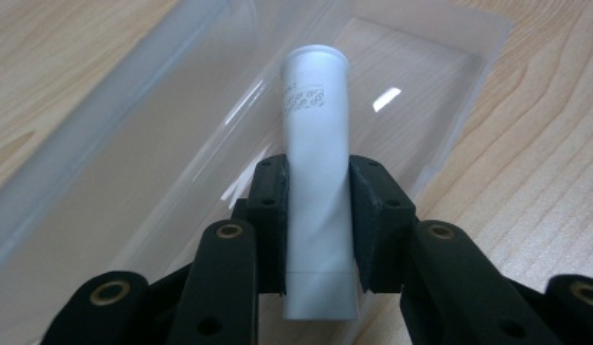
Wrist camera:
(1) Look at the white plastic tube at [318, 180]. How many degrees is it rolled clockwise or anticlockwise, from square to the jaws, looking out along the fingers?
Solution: 1 degree anticlockwise
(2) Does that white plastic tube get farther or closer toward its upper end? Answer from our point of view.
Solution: farther
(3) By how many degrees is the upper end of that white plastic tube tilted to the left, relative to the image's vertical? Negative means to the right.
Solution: 2
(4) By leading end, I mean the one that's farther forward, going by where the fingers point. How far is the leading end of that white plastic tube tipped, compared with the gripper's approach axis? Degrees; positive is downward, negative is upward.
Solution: -55
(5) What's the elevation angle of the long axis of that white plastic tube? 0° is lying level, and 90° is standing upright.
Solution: 6 degrees
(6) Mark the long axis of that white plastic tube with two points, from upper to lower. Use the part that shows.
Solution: [313, 46] and [323, 319]
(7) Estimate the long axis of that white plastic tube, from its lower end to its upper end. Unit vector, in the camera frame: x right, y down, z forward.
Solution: (-0.01, -0.96, 0.29)
